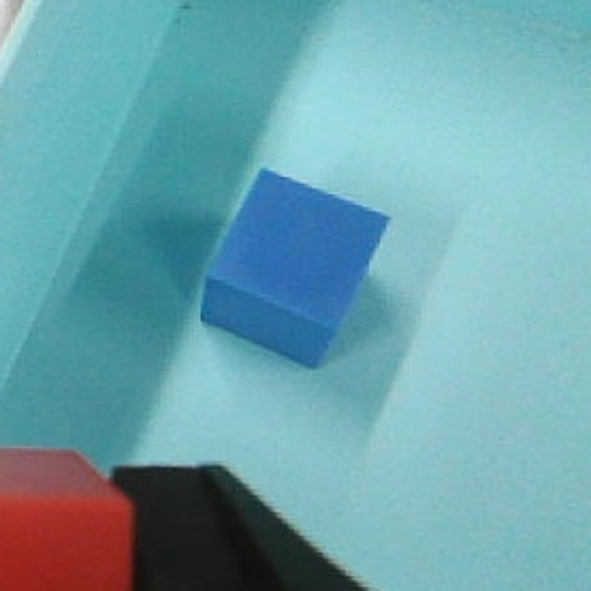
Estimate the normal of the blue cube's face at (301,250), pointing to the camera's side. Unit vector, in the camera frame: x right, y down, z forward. (0.10, -0.39, -0.92)
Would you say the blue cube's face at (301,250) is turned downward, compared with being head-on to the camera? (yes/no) No
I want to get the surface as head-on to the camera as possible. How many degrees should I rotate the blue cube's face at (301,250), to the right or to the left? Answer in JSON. {"turn": "left", "degrees": 7}
